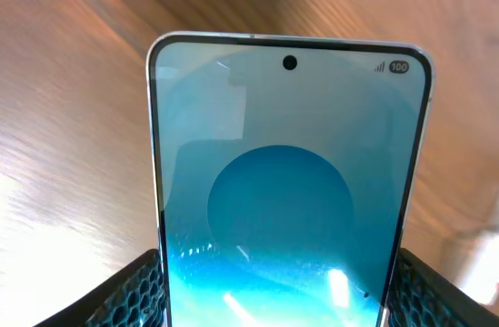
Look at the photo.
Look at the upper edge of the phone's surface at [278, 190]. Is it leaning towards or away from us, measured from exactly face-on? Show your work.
Normal (right, down, forward): x=-0.09, y=0.26, z=-0.96
Result: towards us

